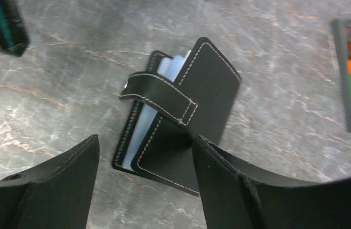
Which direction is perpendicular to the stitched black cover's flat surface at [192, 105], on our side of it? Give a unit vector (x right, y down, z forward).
x=0.67, y=0.06, z=-0.74
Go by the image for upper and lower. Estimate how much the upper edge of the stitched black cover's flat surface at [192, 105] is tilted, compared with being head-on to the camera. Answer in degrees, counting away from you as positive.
-2
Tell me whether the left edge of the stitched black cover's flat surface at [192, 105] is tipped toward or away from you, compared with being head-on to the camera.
toward me
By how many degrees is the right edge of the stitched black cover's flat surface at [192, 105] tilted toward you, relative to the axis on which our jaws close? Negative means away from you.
-34
